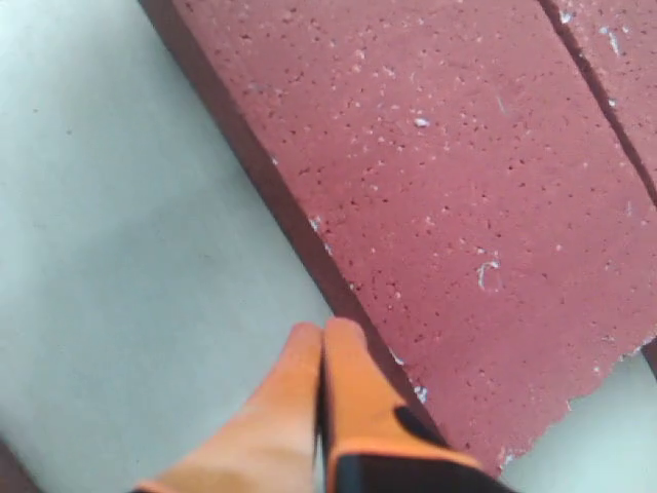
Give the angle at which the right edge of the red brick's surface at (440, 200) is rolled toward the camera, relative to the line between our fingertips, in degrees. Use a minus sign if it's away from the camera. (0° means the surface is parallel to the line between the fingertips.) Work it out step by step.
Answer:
Normal (right, down, forward): (0.24, -0.03, -0.97)
Line between the fingertips: (1.00, 0.02, 0.02)
Result: -13
